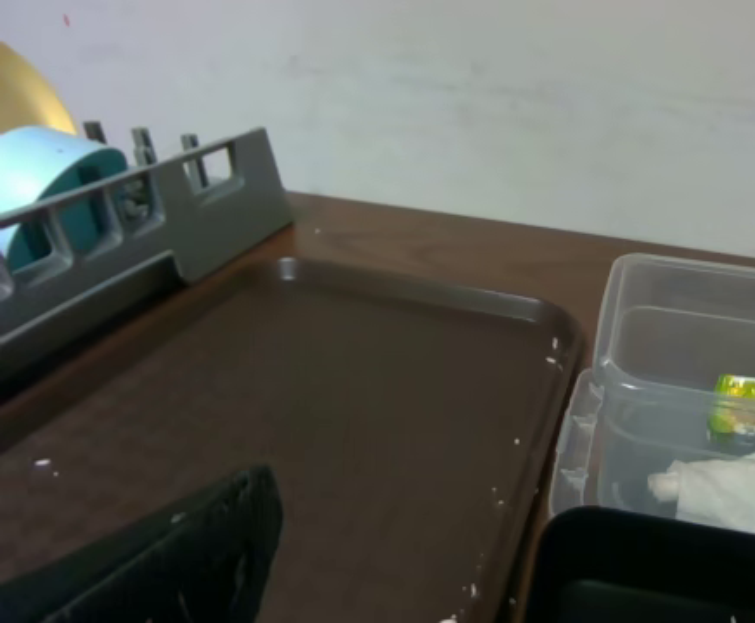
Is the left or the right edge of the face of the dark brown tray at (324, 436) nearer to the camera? The right edge
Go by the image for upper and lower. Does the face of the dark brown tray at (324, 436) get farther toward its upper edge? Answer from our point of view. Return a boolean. True
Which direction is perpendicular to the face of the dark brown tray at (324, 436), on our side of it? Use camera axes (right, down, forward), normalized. (-0.07, -0.86, -0.50)
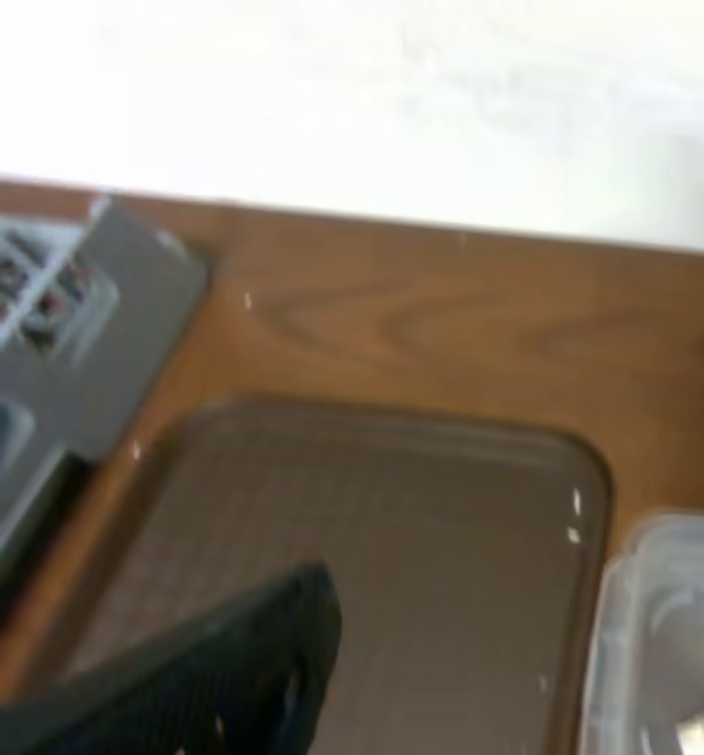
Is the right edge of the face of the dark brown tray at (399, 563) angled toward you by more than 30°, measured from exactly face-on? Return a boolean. False
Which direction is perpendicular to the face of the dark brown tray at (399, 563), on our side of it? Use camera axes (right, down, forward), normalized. (-0.30, -0.53, -0.79)
